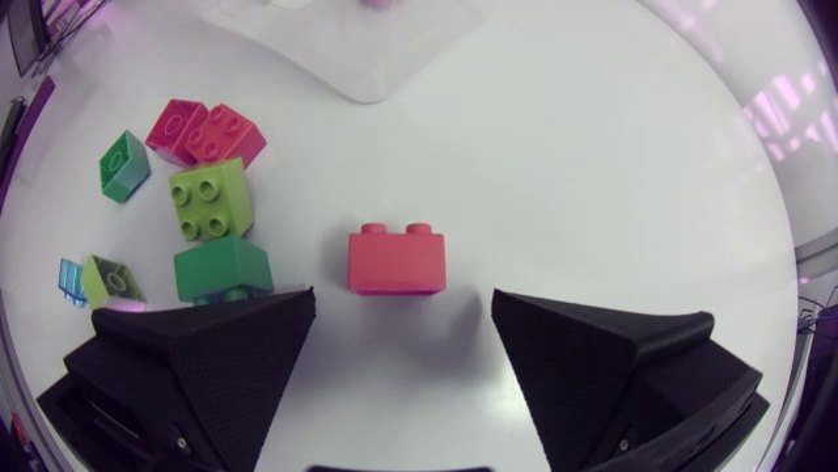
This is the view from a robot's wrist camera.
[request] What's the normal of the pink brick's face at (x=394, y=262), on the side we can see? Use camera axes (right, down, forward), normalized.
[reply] [0.08, -0.21, -0.97]
